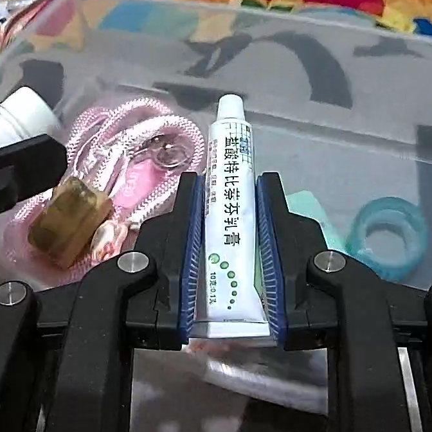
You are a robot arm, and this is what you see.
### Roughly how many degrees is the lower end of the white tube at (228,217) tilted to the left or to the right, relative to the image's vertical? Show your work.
Ends: lower (226,338); upper (230,95)
Result: 1° left

